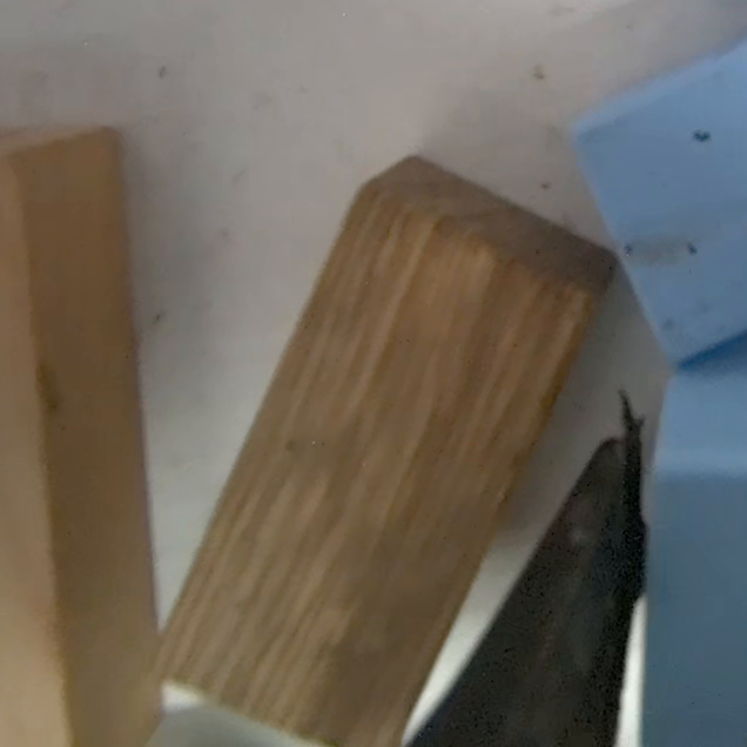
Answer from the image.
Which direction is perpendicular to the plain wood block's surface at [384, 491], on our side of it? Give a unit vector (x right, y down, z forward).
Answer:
[-0.36, 0.42, -0.83]
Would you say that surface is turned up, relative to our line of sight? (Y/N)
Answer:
N
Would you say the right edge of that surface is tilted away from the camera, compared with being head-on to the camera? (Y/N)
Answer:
N
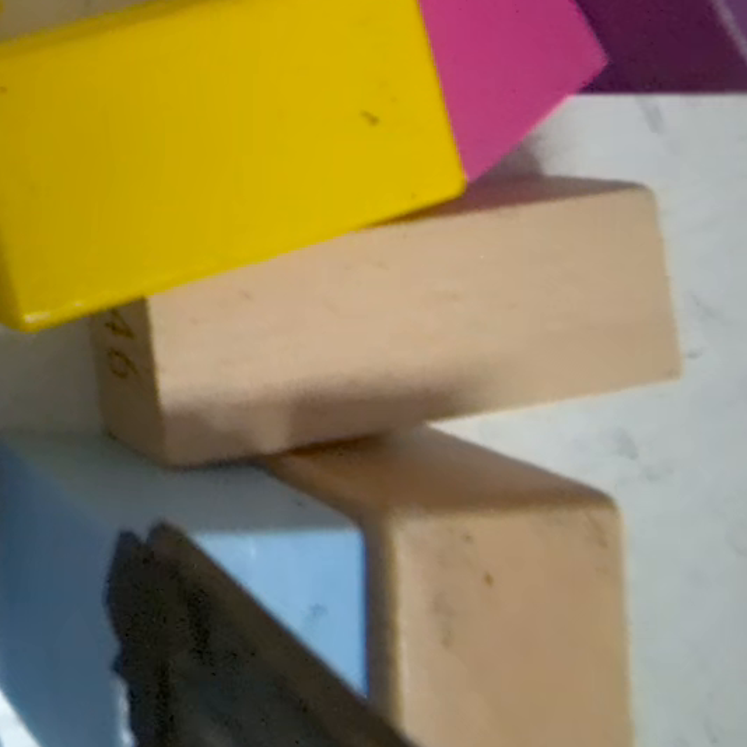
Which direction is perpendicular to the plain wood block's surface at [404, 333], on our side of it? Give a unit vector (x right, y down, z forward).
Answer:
[0.66, 0.21, -0.72]
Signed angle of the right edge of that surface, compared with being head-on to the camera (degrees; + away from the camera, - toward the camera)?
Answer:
43
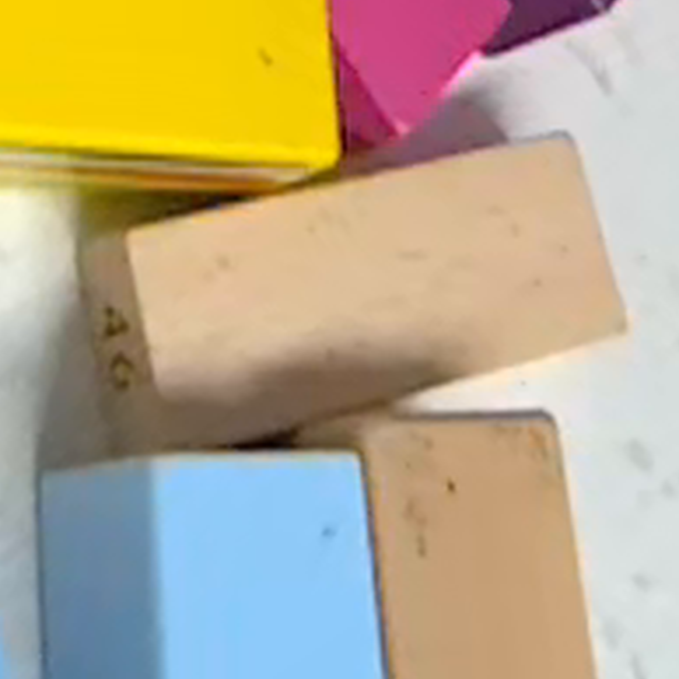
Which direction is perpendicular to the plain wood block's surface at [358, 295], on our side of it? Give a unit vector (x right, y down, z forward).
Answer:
[0.55, -0.09, -0.83]
